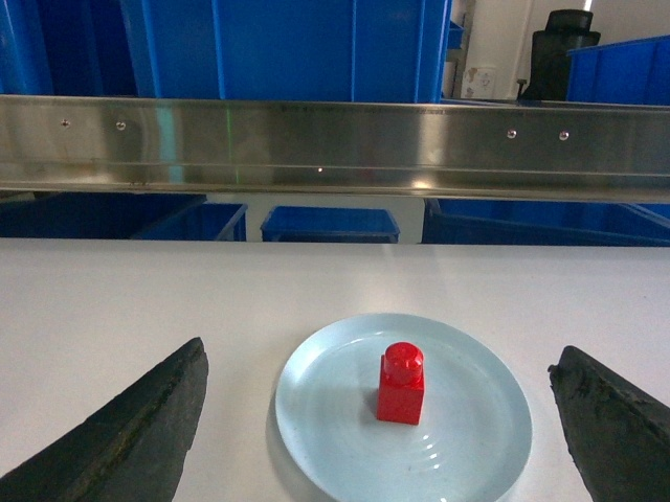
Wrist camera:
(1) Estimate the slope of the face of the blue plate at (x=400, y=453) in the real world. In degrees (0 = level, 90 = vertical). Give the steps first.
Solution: Normal (right, down, forward): [0.00, -0.87, -0.50]
Up: [0.02, -0.87, -0.48]
Result: 1 deg
